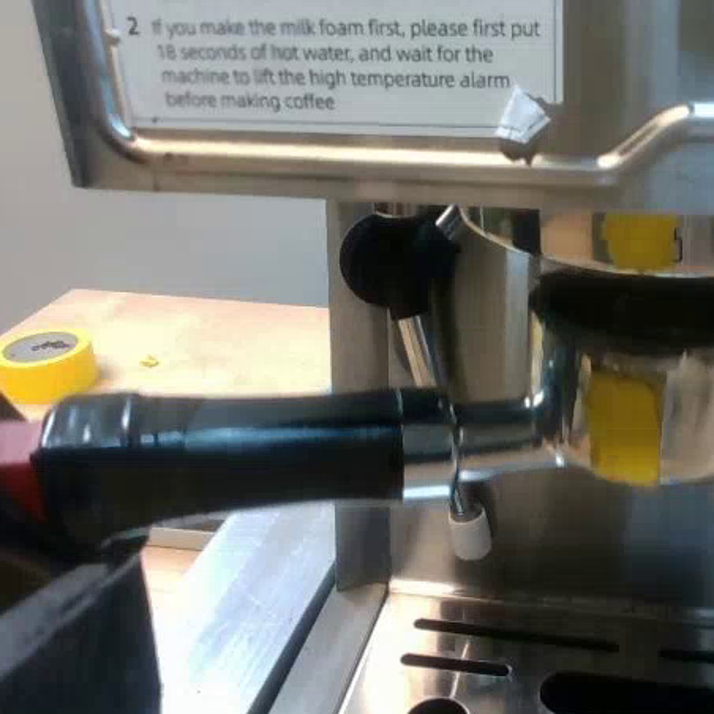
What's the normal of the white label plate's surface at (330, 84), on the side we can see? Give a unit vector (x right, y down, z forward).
(-0.25, 0.37, -0.89)
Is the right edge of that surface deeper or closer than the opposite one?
closer
